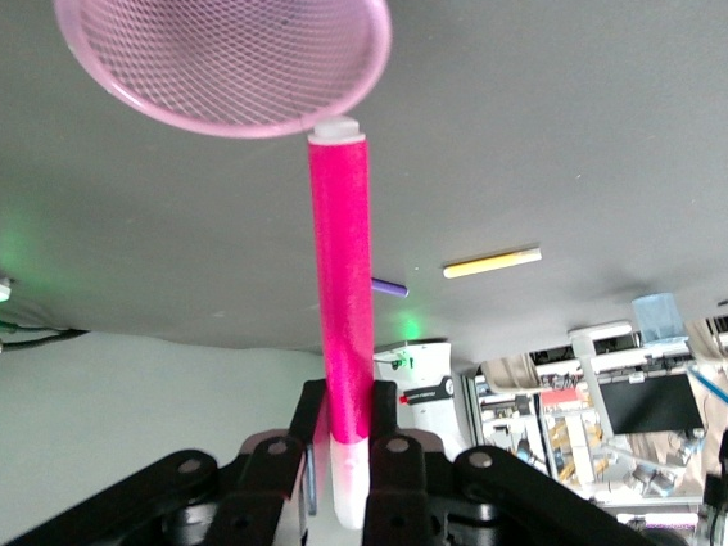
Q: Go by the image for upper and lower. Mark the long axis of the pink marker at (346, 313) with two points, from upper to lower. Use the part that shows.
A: (340, 117) and (353, 529)
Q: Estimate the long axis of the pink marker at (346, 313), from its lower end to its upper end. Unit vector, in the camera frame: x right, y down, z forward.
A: (-0.02, -0.92, -0.40)
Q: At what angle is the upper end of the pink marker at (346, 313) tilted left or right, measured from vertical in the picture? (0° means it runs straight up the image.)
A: left by 2°
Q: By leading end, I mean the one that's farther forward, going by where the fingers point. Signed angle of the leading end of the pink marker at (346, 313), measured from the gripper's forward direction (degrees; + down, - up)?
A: 75
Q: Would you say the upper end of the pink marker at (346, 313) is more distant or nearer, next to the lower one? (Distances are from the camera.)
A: nearer
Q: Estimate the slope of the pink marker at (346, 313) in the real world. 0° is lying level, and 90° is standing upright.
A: 48°
